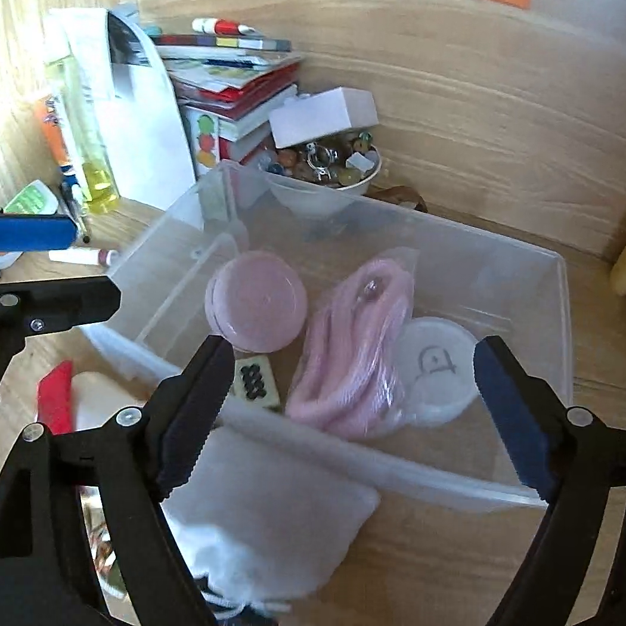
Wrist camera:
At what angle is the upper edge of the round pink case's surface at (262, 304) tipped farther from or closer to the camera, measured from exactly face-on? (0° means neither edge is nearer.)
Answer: 3 deg closer to the camera
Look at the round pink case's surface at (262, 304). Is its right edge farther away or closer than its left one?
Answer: farther away
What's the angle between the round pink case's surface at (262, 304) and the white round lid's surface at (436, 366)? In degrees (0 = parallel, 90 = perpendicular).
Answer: 50 deg
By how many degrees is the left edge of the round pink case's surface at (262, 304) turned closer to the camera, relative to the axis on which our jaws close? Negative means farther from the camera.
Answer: 39
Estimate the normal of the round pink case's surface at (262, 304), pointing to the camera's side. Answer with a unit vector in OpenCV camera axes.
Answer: [0.54, 0.06, -0.84]
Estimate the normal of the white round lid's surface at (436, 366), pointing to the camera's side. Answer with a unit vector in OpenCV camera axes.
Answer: [-0.07, -0.52, -0.85]
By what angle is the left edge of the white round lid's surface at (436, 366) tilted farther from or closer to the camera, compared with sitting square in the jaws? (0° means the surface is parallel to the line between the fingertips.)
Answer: 1 deg closer to the camera
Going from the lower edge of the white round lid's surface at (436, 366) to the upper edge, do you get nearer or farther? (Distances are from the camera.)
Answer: farther
